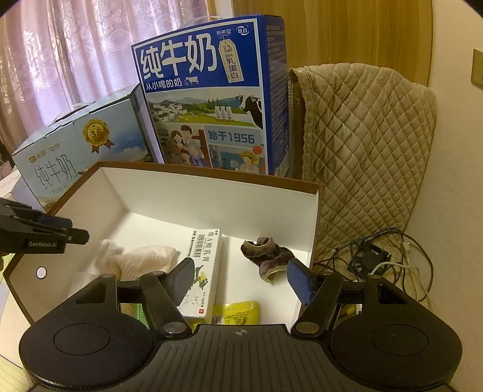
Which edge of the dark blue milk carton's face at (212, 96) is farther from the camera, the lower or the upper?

Lower

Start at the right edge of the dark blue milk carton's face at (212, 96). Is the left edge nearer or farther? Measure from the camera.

Farther

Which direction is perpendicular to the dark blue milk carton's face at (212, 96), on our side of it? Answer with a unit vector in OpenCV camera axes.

x=-0.42, y=0.63, z=-0.66

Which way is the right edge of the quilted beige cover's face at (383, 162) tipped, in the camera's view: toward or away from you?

Away

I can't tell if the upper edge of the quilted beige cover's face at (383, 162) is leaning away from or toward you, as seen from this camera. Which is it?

Toward

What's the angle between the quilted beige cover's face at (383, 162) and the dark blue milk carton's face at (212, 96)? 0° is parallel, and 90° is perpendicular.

34 degrees

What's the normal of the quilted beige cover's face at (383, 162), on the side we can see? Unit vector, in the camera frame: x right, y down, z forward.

x=0.13, y=0.54, z=-0.83

